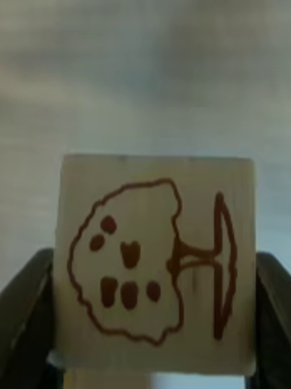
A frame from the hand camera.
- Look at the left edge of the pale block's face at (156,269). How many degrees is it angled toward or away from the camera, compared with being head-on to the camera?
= 1 deg away from the camera.
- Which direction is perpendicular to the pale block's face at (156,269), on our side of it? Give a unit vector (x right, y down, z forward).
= x=-0.03, y=-0.09, z=-1.00
